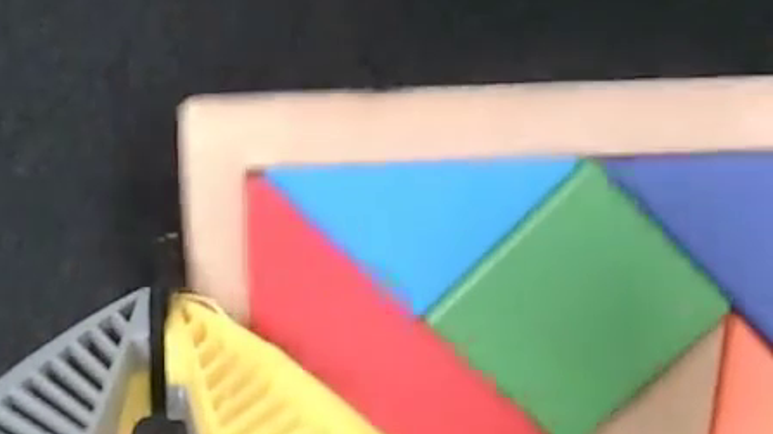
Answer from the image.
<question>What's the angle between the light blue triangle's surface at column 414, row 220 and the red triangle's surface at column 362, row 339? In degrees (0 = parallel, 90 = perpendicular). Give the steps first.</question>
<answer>Normal (right, down, forward): x=0.22, y=0.26, z=-0.94
Other normal: x=0.22, y=0.23, z=-0.95
Result: 1 degree</answer>
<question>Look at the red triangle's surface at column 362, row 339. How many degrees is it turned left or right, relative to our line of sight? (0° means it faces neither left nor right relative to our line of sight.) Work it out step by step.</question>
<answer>Normal (right, down, forward): x=0.22, y=0.23, z=-0.95
Result: 12 degrees right</answer>
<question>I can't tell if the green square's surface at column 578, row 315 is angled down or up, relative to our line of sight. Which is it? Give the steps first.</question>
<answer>Normal (right, down, forward): x=0.24, y=0.29, z=-0.93
Result: down</answer>
